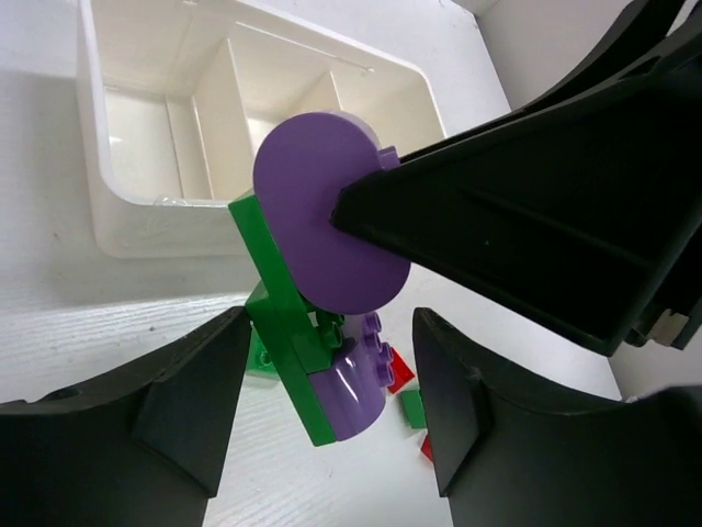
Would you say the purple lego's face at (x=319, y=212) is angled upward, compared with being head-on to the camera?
no
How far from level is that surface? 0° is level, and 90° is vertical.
63°
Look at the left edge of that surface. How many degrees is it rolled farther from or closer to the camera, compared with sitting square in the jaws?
7° farther from the camera
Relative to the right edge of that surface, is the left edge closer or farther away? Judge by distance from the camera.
farther away
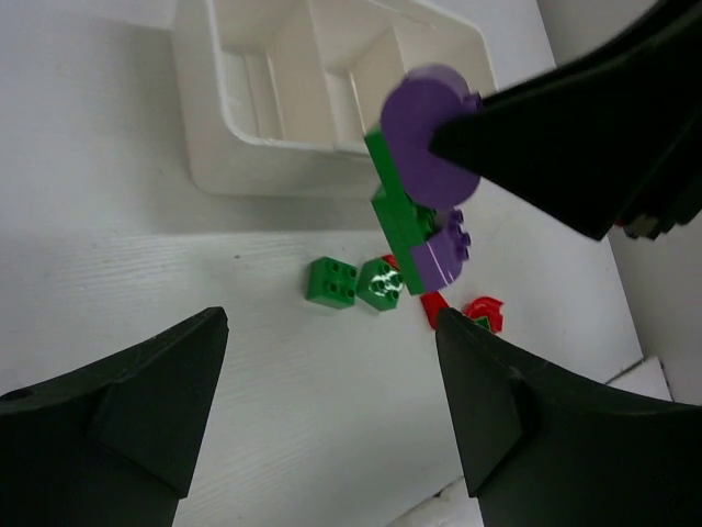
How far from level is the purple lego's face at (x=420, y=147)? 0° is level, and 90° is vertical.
74°
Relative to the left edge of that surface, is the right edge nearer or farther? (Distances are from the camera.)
nearer
